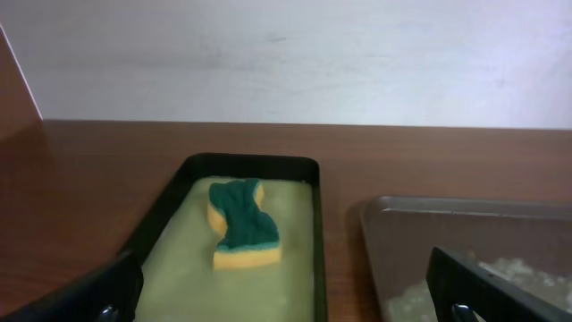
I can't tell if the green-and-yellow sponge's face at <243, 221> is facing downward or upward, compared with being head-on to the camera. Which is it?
up
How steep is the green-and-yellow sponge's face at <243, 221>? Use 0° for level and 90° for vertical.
2°
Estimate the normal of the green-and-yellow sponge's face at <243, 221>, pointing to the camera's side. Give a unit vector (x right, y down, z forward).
(0.02, -0.85, -0.52)
